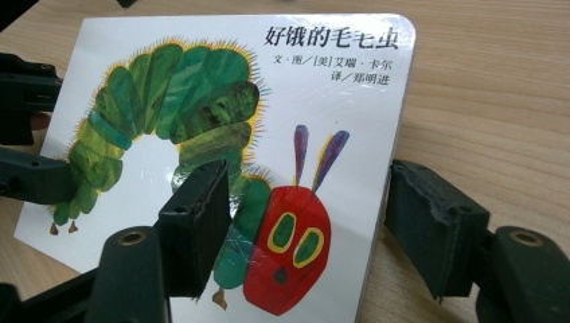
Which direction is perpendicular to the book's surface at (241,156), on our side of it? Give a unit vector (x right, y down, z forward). x=-0.39, y=-0.17, z=-0.91
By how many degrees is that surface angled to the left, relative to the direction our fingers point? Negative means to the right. 26
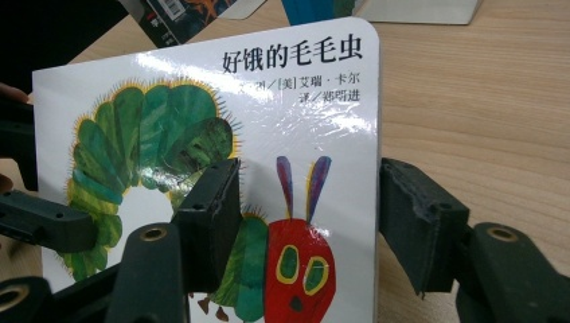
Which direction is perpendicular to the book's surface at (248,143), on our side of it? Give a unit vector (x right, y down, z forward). x=-0.39, y=-0.05, z=-0.92
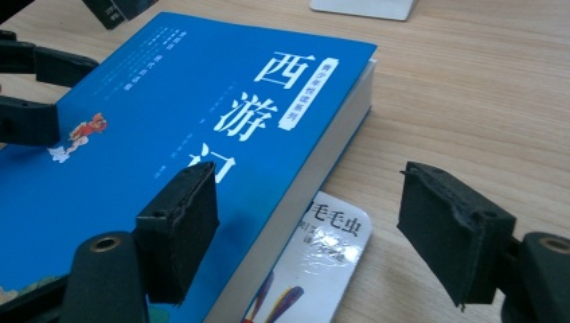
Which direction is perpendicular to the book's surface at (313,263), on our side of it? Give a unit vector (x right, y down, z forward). x=-0.19, y=-0.54, z=-0.82
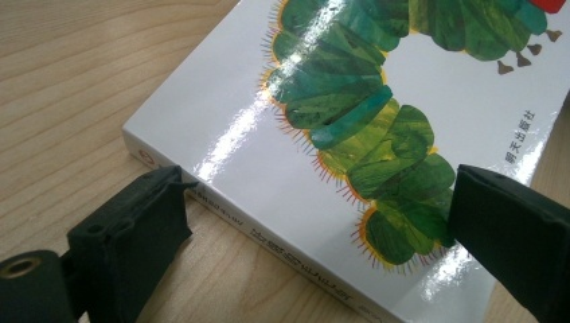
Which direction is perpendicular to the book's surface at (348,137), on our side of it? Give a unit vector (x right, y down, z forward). x=0.16, y=-0.33, z=-0.93
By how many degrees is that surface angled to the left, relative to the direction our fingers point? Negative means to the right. -11
